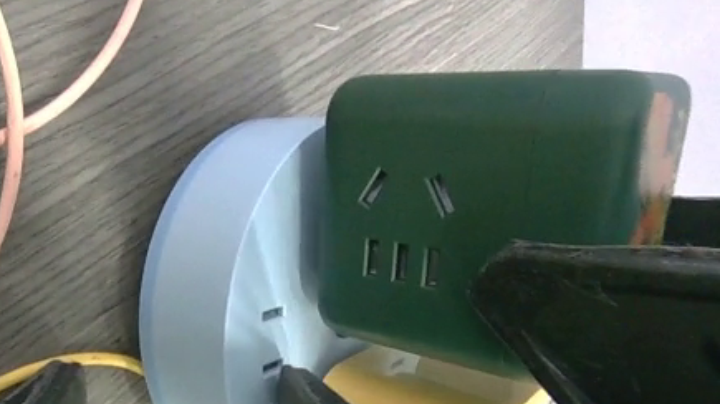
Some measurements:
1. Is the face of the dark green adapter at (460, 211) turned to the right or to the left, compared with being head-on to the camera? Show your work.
Normal (right, down, forward): (-0.47, 0.09, -0.88)
Result: to the left
